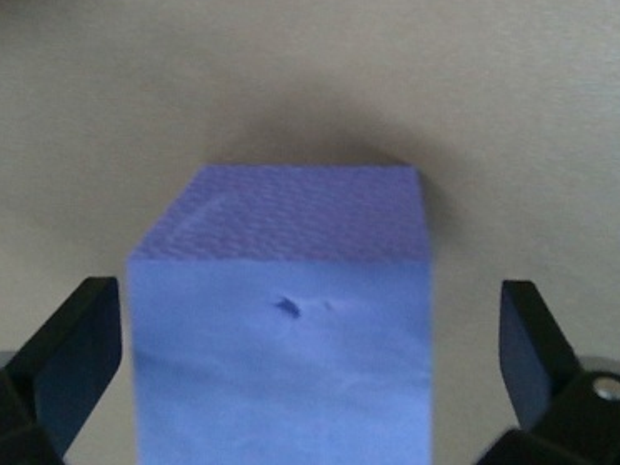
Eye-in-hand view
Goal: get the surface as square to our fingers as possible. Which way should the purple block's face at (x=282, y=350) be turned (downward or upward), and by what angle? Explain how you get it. Normal (right, down, forward): x=-0.10, y=0.34, z=-0.93
Fingers: x=0.06, y=-0.32, z=0.94
Result: turn it upward by 1°
